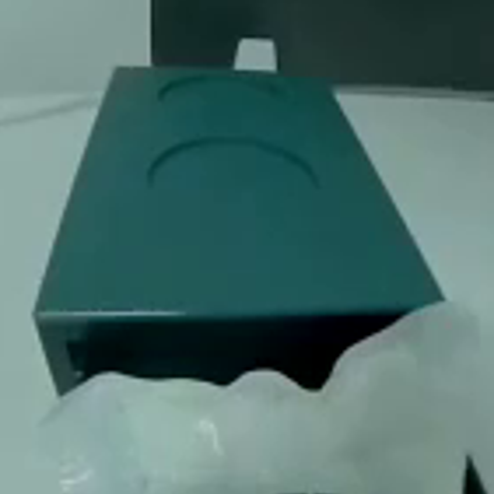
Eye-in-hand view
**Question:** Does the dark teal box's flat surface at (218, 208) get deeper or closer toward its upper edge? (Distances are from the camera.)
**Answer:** deeper

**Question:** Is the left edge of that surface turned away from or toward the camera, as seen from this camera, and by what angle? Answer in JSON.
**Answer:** {"direction": "toward", "degrees": 3}

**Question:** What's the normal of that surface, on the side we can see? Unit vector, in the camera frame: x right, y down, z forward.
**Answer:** x=0.06, y=-0.78, z=-0.62

